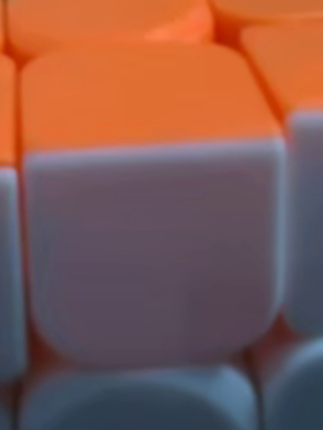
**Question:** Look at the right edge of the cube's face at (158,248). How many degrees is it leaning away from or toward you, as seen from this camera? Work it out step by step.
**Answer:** Normal (right, down, forward): [0.11, 0.50, -0.86]
Result: away from me by 7°

